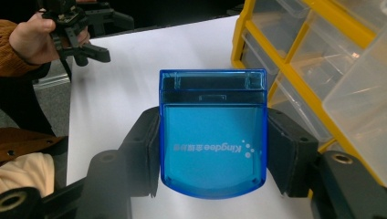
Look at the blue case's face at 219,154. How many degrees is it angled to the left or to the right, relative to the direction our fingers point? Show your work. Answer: Normal (right, down, forward): [-0.03, -0.09, -1.00]
Fingers: [-0.01, -0.31, 0.95]
Result: 2° left
